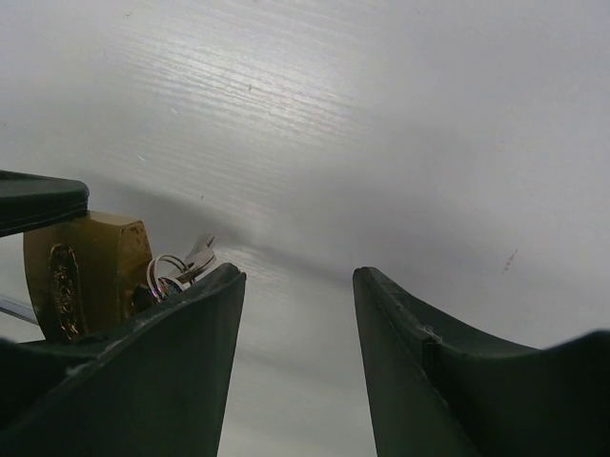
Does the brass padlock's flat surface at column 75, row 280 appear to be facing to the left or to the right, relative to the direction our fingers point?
to the left

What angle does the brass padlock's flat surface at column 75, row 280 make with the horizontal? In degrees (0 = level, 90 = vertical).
17 deg

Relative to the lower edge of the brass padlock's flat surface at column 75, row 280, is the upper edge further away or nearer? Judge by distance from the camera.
nearer

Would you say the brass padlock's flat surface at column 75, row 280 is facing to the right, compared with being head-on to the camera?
no

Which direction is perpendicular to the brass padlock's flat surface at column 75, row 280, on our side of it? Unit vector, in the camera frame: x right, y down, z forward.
(-0.31, 0.19, -0.93)

